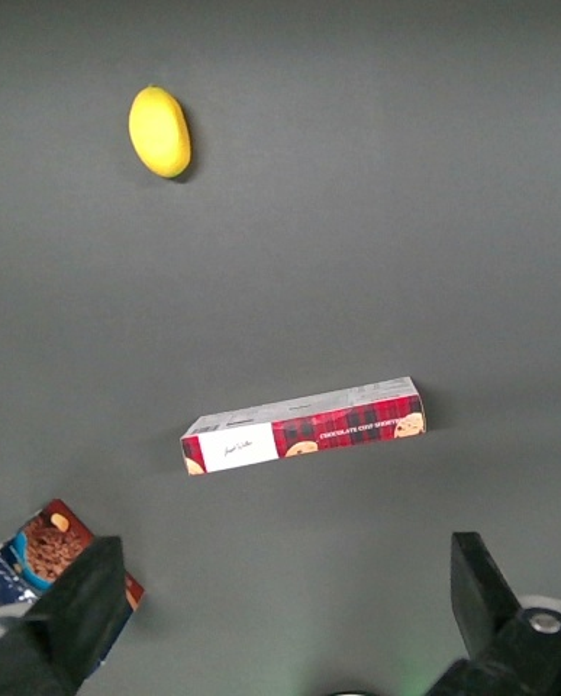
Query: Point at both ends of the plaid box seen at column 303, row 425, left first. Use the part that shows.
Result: column 183, row 451 and column 421, row 401
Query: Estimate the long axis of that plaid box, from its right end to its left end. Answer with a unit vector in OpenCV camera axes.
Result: [-0.97, 0.21, 0.08]
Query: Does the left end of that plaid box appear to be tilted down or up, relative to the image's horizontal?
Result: down
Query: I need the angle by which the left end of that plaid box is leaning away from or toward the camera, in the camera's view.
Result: away by 4 degrees
